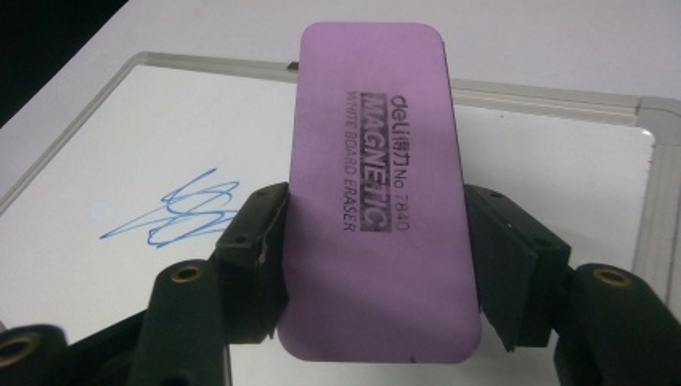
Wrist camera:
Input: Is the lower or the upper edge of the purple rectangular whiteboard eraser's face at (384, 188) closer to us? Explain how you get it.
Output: Normal (right, down, forward): (-0.04, -0.34, -0.94)
Result: the lower edge
